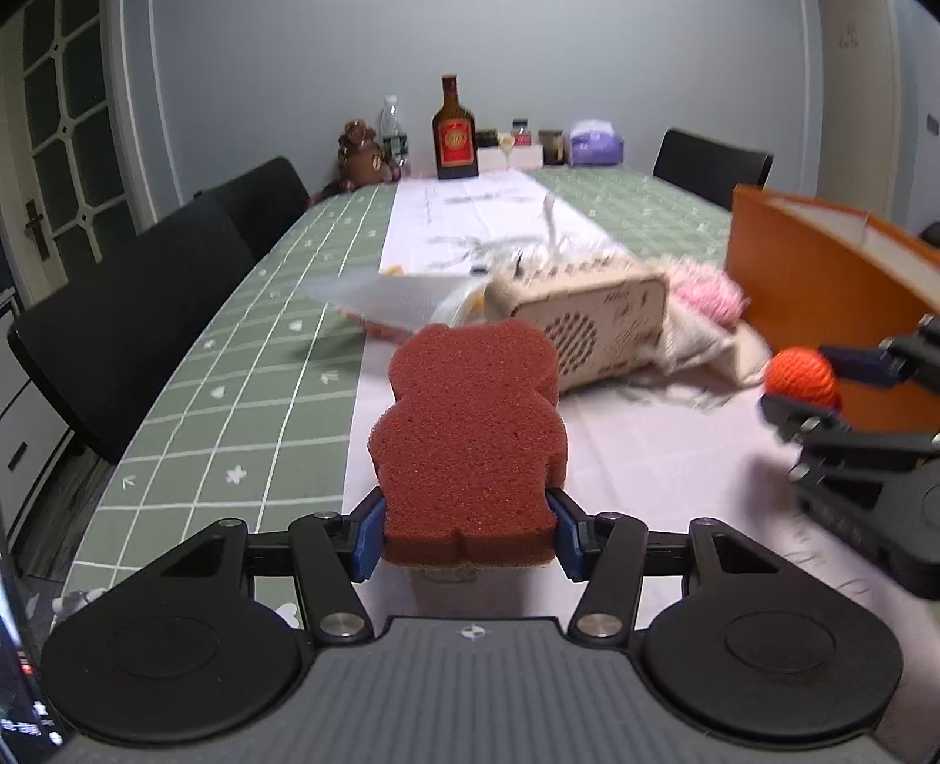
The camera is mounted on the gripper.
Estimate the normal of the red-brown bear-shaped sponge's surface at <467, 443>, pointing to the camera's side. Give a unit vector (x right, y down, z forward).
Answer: (-0.12, -0.72, -0.68)
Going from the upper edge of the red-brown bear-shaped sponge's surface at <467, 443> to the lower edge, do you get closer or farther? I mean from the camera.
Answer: closer
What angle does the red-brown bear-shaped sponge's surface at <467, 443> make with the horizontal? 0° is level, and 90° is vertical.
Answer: 7°
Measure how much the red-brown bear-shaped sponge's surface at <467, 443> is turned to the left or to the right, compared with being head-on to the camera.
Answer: to the left by 9°
